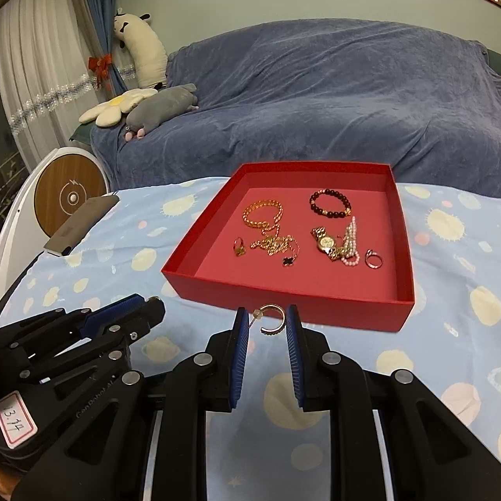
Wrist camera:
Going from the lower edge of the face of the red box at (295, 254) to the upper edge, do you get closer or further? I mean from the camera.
further
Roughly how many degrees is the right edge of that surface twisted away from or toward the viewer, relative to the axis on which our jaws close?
11 degrees toward the viewer
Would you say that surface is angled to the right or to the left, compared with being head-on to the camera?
to the left
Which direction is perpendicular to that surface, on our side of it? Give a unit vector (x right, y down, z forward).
[-0.24, -0.69, -0.68]
